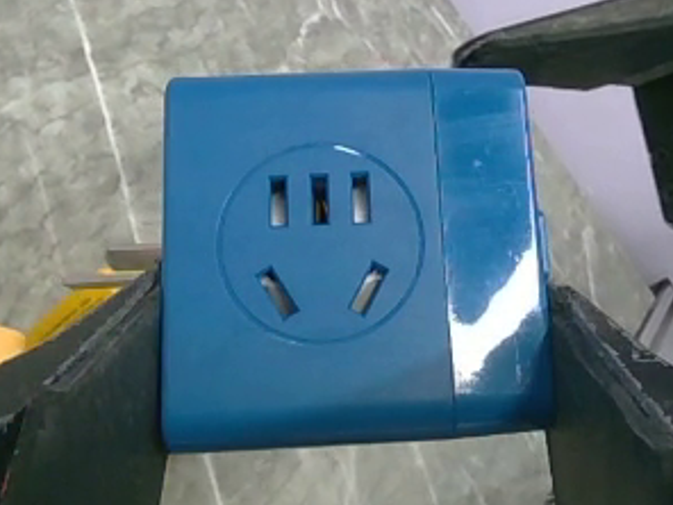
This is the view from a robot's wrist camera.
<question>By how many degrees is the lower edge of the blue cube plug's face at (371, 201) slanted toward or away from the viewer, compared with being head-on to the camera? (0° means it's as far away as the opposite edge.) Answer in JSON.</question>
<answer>{"direction": "toward", "degrees": 16}</answer>
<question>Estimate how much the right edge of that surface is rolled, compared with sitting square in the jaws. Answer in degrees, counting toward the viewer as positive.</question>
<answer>-3</answer>
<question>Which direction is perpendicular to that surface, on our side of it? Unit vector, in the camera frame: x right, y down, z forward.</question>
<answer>x=-0.03, y=-0.22, z=-0.98</answer>
